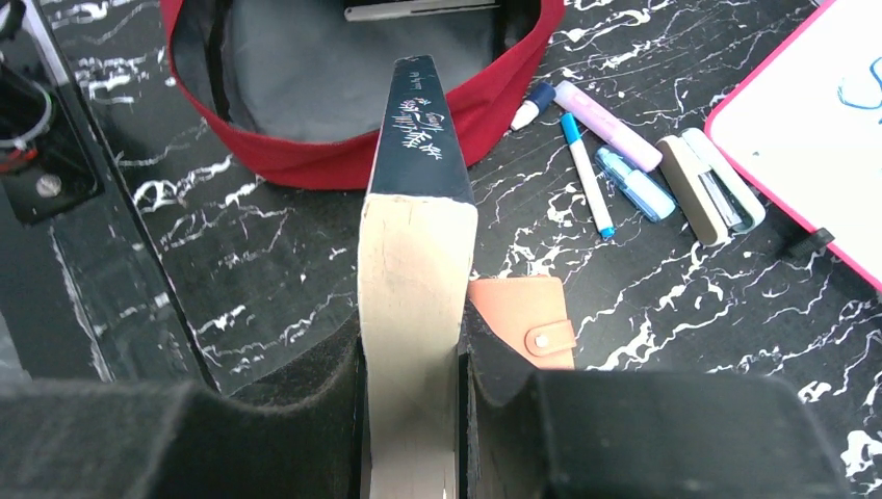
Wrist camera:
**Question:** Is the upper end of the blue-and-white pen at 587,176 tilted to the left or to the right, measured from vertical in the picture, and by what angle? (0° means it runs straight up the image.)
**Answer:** To the left by 19°.

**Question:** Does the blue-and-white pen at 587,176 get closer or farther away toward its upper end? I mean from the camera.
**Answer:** Farther away.

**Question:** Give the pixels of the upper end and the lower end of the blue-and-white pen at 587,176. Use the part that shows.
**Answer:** 564,113 and 608,237

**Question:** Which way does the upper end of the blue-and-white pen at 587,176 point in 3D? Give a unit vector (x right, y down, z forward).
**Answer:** (-0.23, -0.94, 0.26)

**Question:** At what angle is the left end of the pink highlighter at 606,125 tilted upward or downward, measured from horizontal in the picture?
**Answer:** Upward by 38°.

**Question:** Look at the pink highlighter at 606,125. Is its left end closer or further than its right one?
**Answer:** Further.

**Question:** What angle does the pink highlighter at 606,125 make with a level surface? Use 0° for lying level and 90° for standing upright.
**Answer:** 3°.

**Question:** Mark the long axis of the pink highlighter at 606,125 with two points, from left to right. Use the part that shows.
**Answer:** 556,86 and 657,166

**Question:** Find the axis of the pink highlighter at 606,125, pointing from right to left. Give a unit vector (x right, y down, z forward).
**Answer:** (-0.70, -0.68, 0.23)

